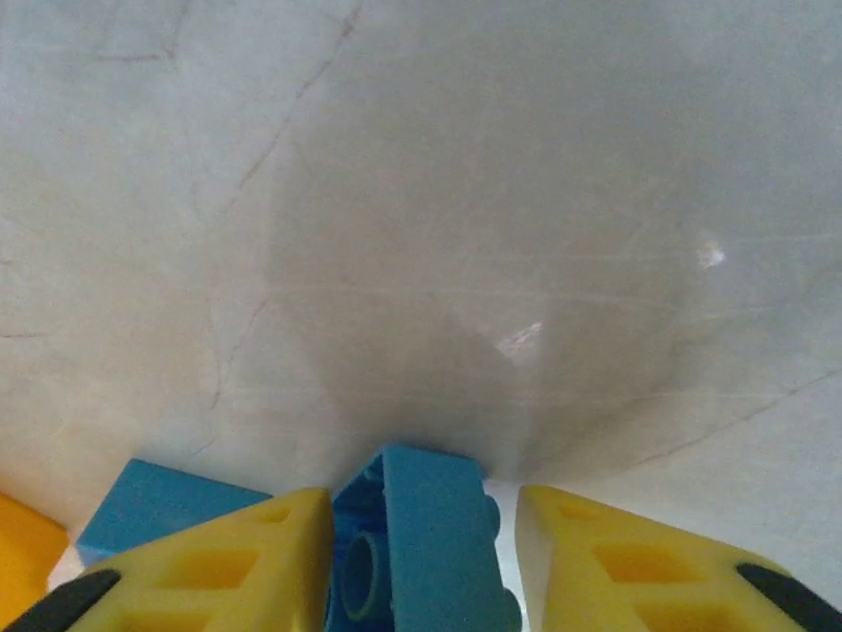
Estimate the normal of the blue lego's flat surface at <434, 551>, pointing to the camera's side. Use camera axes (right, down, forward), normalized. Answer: x=0.36, y=-0.74, z=-0.57
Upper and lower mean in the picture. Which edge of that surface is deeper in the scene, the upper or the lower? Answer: The upper edge
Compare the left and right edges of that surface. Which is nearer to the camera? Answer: The left edge
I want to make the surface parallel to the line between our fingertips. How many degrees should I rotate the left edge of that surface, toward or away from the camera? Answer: Turn it away from the camera by 21°
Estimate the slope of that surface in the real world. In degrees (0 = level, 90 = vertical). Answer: 85°
